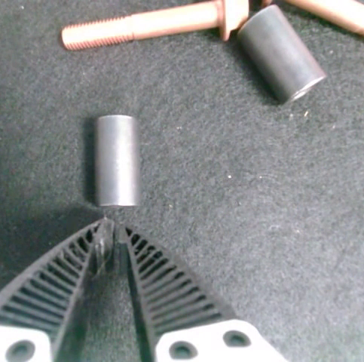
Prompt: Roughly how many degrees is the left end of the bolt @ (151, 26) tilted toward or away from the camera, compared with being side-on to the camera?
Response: Toward by 1°.

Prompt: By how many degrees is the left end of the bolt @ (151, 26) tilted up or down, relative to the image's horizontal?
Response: Down by 7°.

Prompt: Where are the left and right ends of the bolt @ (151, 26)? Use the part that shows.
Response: (61, 37) and (247, 13)

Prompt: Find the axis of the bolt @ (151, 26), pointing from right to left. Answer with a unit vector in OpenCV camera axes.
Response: [-0.99, 0.09, -0.07]

